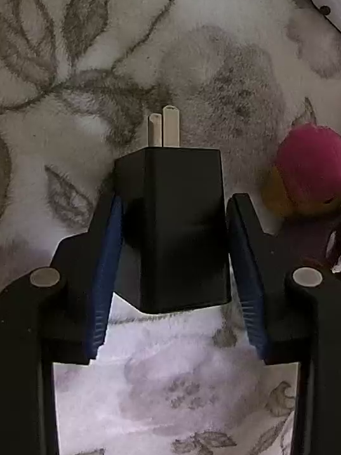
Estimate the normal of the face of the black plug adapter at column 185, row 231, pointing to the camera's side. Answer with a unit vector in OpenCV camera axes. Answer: (0.35, -0.03, -0.94)
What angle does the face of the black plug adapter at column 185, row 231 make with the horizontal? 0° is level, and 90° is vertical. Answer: 10°
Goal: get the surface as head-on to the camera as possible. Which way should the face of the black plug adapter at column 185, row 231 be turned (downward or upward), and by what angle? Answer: Turn it 2° down
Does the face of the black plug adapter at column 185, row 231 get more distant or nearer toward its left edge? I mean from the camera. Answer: Nearer
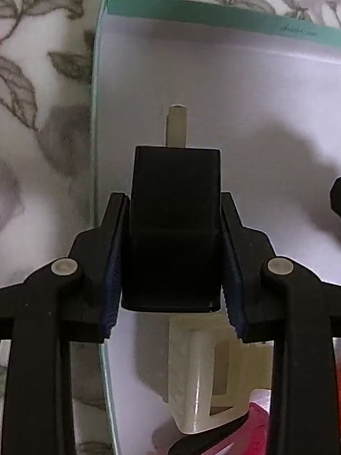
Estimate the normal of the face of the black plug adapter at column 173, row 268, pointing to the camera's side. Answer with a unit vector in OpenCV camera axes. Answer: (0.02, 0.28, -0.96)
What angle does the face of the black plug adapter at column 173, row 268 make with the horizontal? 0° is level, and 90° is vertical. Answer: 22°
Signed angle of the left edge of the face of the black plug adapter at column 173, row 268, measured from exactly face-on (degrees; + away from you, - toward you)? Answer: -2
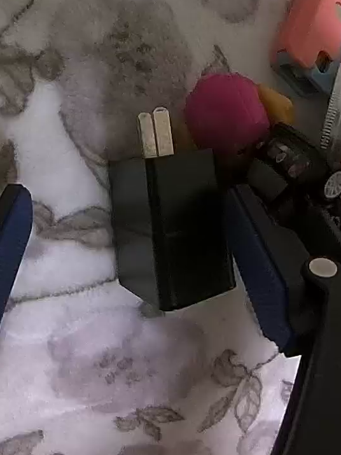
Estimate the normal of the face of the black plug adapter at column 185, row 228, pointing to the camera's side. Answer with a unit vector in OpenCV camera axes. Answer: (0.38, 0.05, -0.93)
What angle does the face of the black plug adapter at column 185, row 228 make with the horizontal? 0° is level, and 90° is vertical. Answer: 9°
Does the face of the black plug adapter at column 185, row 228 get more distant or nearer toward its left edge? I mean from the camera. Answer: Nearer
